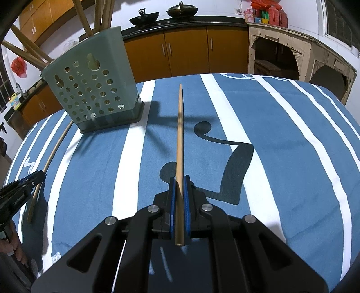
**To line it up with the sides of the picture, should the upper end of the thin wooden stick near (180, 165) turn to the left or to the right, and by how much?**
0 degrees

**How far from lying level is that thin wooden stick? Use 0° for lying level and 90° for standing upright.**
4 degrees

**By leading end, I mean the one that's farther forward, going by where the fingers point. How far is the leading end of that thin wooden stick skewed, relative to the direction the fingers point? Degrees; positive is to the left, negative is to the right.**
-1

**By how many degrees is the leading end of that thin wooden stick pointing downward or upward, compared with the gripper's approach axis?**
Up by 32 degrees

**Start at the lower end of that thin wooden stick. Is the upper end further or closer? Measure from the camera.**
Further

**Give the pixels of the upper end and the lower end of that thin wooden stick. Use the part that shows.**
(180, 83) and (179, 245)

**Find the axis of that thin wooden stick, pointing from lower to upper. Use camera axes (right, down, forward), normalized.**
[0.01, -0.72, 0.69]

